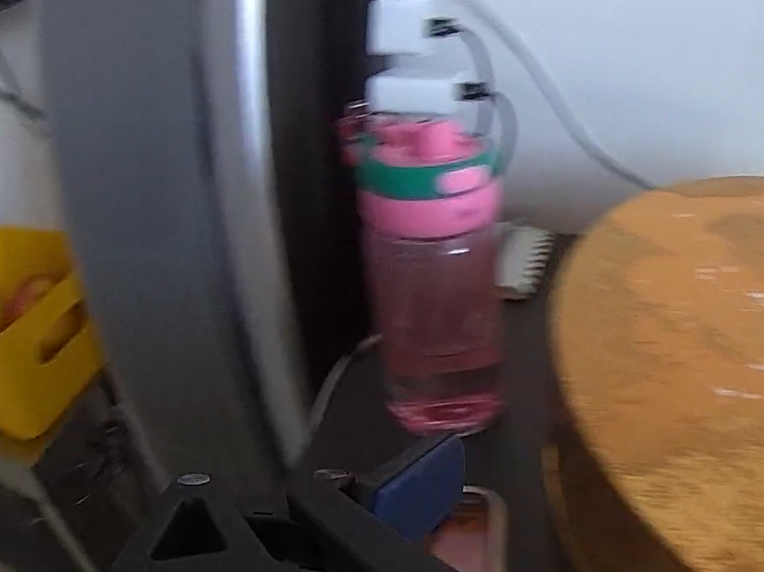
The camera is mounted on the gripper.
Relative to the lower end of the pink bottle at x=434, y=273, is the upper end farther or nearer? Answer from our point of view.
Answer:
nearer
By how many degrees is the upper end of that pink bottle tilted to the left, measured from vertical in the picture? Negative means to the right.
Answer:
4
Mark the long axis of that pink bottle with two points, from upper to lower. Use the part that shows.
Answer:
x=428, y=110 and x=452, y=435
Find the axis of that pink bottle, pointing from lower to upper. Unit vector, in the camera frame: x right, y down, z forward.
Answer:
(-0.11, -0.87, -0.47)
